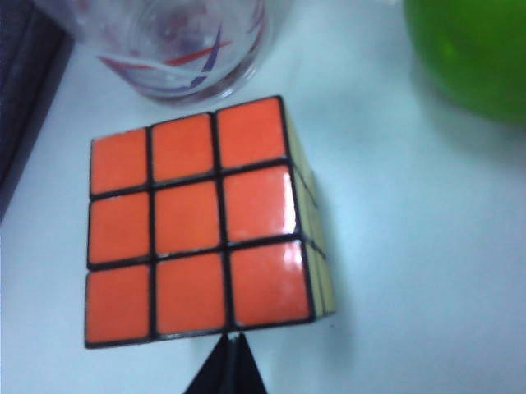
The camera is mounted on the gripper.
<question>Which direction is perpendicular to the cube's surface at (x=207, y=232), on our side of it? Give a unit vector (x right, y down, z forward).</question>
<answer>x=-0.22, y=-0.27, z=-0.94</answer>
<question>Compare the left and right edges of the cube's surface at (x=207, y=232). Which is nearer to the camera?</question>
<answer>Right.</answer>
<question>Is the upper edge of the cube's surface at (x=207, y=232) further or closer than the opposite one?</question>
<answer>Further.</answer>
